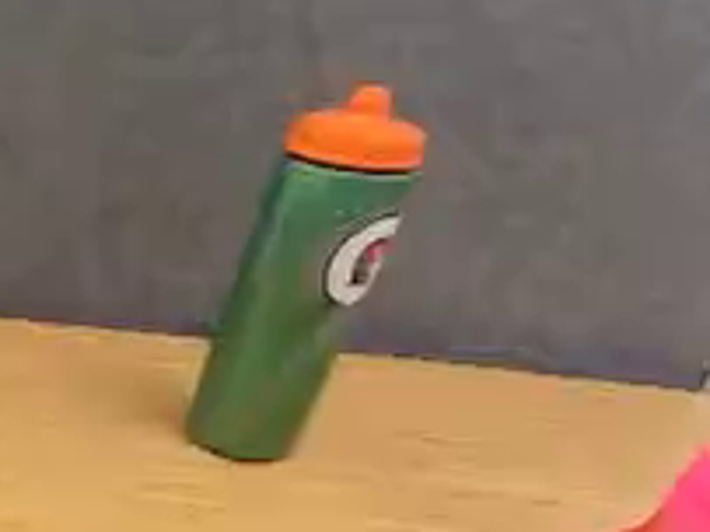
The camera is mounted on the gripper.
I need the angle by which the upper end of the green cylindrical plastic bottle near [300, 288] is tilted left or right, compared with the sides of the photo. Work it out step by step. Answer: Ends: upper [377, 88]; lower [232, 457]
Result: 21° right
